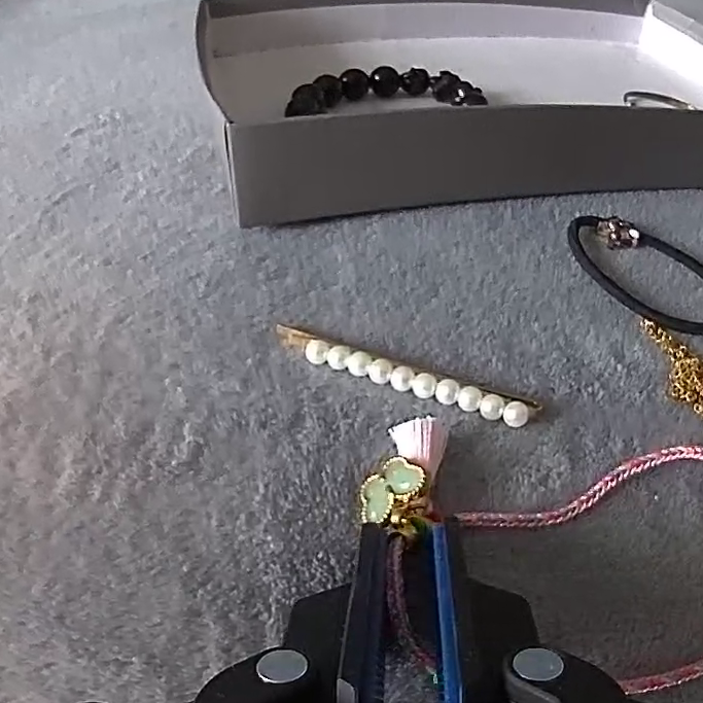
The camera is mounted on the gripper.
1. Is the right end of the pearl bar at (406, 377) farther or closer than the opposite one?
closer
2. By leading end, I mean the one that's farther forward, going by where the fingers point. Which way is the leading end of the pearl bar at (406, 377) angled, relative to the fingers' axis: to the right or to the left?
to the left
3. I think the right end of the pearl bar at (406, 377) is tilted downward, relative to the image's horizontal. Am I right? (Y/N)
Y
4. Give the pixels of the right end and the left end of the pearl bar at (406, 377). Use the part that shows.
(539, 419) and (273, 335)
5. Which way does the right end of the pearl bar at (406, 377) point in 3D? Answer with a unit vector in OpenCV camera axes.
x=0.91, y=0.28, z=-0.31
